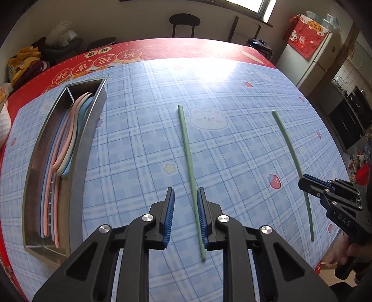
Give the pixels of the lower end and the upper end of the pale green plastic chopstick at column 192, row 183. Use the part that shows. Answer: column 203, row 261 and column 180, row 104
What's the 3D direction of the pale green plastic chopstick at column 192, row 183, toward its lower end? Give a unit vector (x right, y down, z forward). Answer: [0.13, 0.89, -0.44]
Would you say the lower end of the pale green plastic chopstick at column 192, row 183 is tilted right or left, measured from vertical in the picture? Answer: Right.
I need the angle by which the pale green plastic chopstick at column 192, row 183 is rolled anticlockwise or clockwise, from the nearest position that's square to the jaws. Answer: 9 degrees anticlockwise.
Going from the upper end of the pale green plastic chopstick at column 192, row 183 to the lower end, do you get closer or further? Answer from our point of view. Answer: Closer.
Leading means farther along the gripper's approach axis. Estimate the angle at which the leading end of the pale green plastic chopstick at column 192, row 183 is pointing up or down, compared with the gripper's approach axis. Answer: 49 degrees up.
